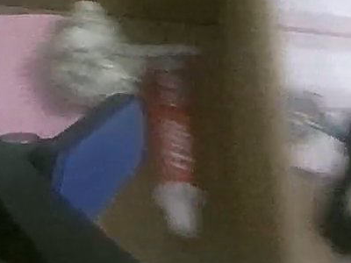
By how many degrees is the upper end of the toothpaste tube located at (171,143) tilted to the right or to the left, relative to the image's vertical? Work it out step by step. Ends: upper (161,48); lower (184,238)
Result: 7 degrees left
